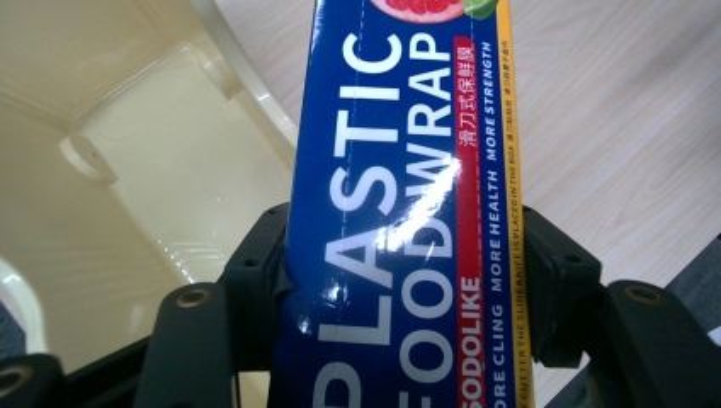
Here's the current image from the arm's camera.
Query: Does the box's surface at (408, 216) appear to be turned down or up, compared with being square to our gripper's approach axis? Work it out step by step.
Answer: Normal (right, down, forward): x=0.00, y=-0.29, z=-0.96
Fingers: x=0.00, y=-0.30, z=0.95
Result: up
